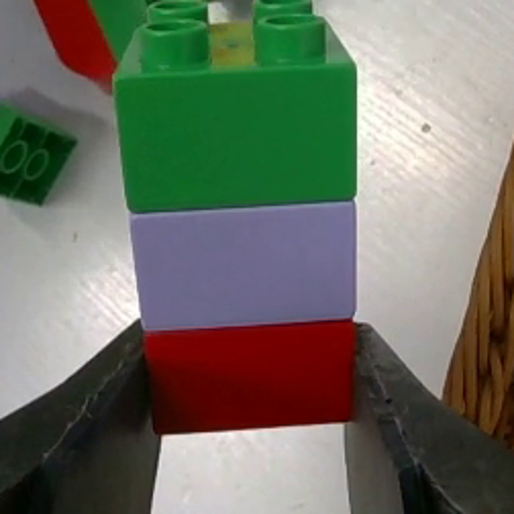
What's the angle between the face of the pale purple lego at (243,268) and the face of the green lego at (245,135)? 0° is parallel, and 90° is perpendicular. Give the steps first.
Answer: Normal (right, down, forward): [0.02, 0.48, -0.88]
Other normal: [0.04, 0.47, -0.88]
Result: 1 deg
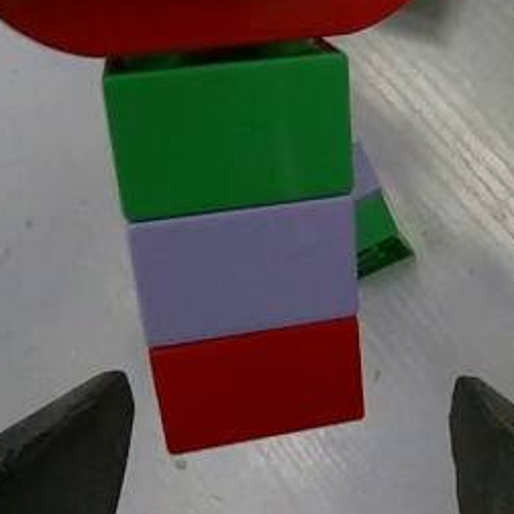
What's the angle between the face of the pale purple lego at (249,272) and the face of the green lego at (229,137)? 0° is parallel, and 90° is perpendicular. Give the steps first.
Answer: Normal (right, down, forward): [0.11, 0.37, -0.92]
Other normal: [0.12, 0.40, -0.91]
Result: 2 deg
